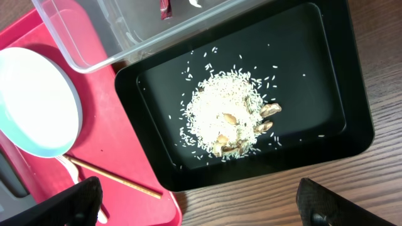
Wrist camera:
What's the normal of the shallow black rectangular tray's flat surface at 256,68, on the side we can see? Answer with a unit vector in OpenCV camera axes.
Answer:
(-0.19, 0.28, -0.94)
